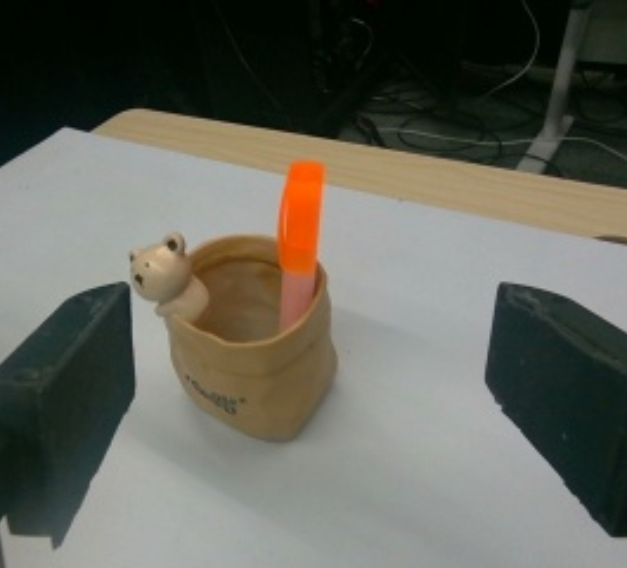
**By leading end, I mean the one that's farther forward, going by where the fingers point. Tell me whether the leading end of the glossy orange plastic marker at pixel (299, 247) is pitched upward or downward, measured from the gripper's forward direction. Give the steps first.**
Ends: lower (294, 331); upper (304, 161)
Axis, upper to lower (right, down, forward): (-0.07, 0.83, 0.56)
Fingers: (-0.10, -0.31, 0.95)
Result: down

